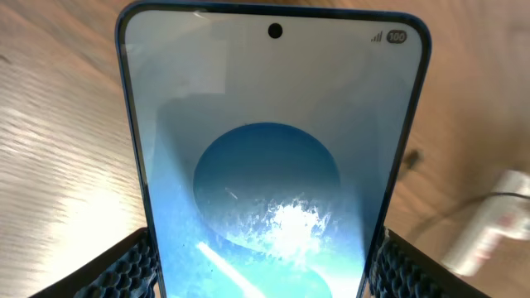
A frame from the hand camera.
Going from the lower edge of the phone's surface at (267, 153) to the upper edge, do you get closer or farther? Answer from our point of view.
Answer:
closer
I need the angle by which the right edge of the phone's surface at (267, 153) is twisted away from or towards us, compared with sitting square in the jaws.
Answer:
0°
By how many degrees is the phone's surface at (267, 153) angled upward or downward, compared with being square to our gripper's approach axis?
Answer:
up by 2°
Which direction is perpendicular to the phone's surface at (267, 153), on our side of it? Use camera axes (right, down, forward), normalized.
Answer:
x=-0.01, y=0.40, z=-0.91
